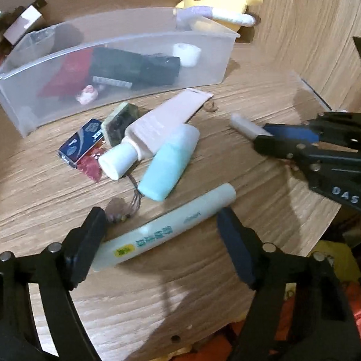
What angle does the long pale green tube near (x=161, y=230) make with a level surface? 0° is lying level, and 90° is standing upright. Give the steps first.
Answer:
Ends: right (x=233, y=186); left (x=85, y=265)
Axis, left to right (right, down, forward): [0.83, -0.42, 0.37]
Up: [0.11, -0.47, -0.87]
Result: 2 deg
